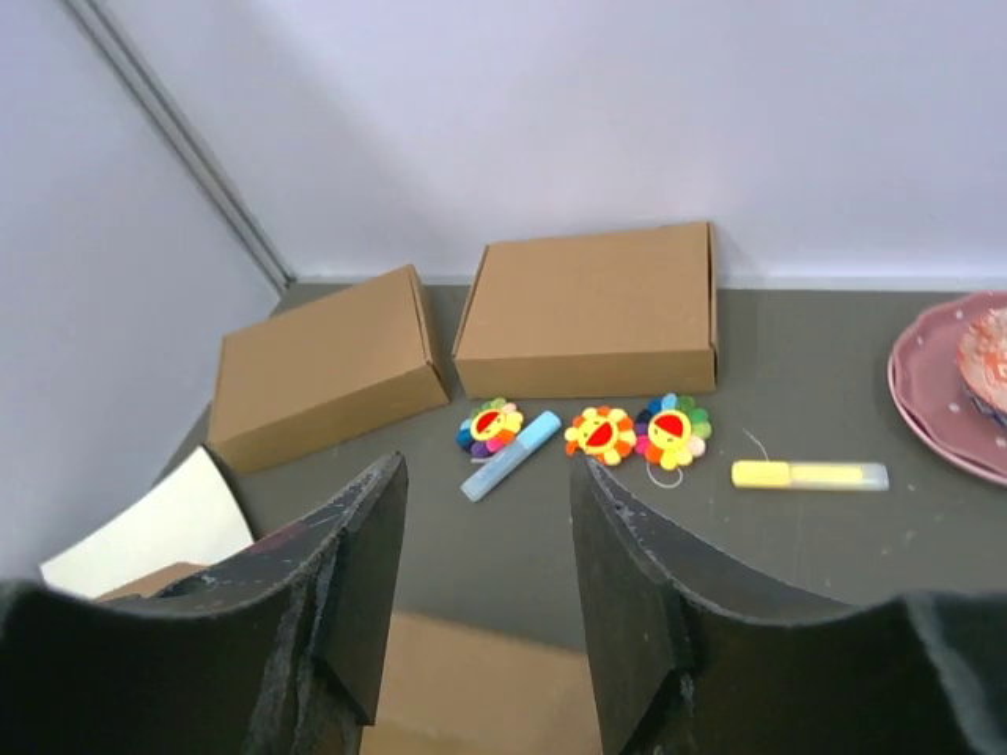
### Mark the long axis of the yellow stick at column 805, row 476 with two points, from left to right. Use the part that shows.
column 730, row 474 and column 887, row 478

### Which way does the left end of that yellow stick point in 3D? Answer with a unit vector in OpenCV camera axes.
x=-0.96, y=0.01, z=0.29

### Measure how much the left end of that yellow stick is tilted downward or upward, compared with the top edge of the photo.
Up by 2 deg.

